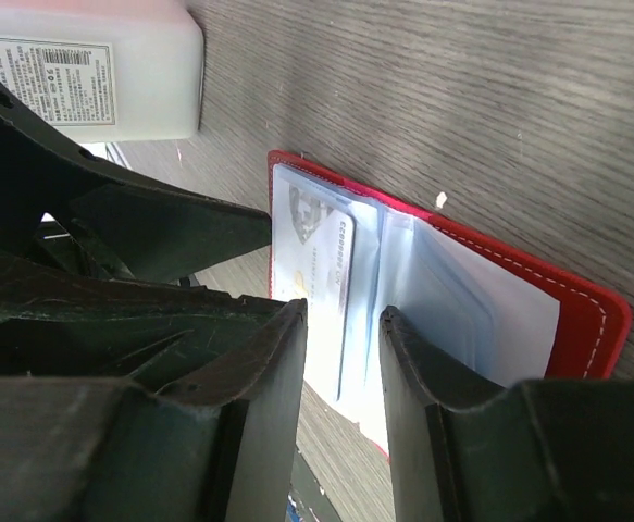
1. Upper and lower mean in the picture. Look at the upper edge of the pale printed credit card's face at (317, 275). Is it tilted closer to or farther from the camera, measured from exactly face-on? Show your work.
Normal (right, down, forward): x=-0.84, y=0.19, z=-0.50
Result: Closer to the camera.
